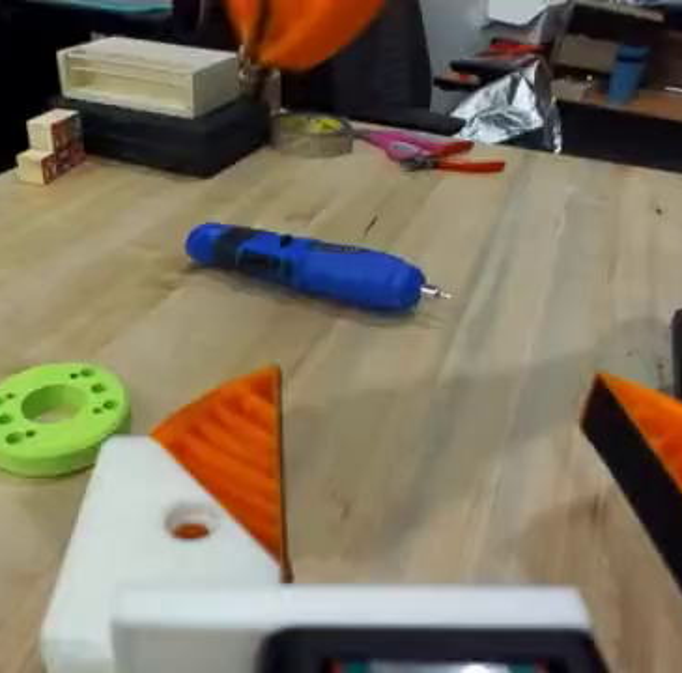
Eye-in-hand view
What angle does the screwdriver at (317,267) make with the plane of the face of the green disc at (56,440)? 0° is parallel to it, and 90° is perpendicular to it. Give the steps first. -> Ends: right (448,298); left (187,235)
Axis, left to right (right, down, forward): x=0.92, y=0.26, z=-0.29
Other normal: x=0.09, y=-0.83, z=-0.56
Result: 2°.
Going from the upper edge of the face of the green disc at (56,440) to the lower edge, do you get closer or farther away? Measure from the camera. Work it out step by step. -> Normal (right, down, forward): x=0.09, y=-0.83, z=-0.56
Result: Closer.
